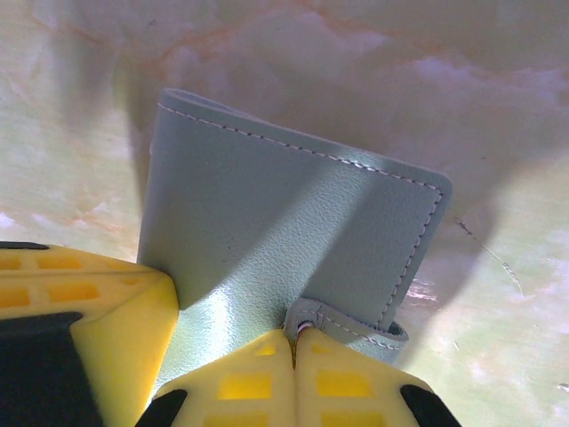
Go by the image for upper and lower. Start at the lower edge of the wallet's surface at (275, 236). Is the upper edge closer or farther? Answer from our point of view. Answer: closer
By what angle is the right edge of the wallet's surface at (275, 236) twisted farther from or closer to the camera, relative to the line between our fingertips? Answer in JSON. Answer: {"direction": "closer", "degrees": 8}
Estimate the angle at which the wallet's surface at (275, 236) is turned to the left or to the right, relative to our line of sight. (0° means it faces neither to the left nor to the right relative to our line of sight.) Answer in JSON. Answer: {"direction": "left", "degrees": 11}
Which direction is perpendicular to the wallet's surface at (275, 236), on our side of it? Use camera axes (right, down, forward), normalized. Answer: x=-0.16, y=0.28, z=-0.95
